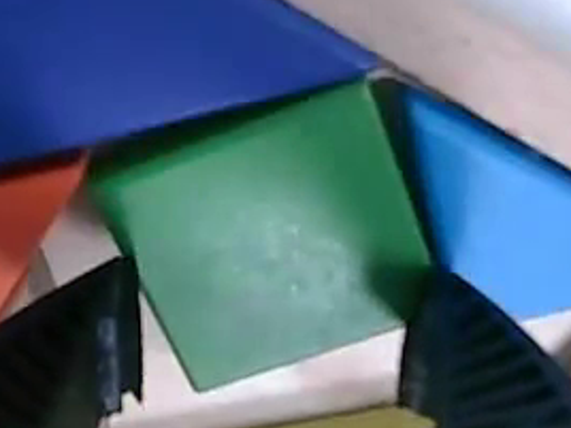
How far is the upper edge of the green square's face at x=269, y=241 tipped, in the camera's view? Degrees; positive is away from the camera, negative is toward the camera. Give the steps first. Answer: Normal (right, down, forward): (0.08, 0.50, -0.86)
Result: -32
